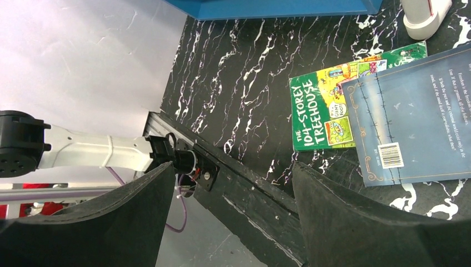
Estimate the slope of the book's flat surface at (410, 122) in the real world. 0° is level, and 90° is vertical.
9 degrees
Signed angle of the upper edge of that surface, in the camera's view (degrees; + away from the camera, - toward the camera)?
4
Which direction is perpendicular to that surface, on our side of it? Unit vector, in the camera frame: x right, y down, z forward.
[-0.60, -0.04, -0.80]
